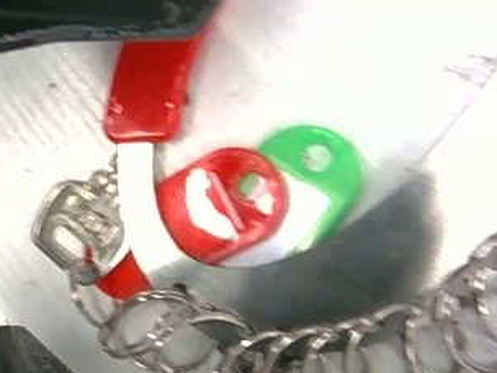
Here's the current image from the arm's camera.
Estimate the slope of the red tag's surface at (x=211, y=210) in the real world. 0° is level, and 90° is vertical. 4 deg
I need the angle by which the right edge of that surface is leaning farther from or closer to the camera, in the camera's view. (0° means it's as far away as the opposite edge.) closer by 12 deg
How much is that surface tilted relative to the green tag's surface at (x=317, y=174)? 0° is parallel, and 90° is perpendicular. 4 deg
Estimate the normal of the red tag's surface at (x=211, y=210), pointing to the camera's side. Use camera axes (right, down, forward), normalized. [-0.17, -0.02, -0.99]
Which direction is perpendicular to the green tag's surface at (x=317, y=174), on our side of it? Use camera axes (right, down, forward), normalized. [-0.13, 0.04, -0.99]
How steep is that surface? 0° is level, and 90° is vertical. 0 deg
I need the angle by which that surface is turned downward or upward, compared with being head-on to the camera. down by 2 deg
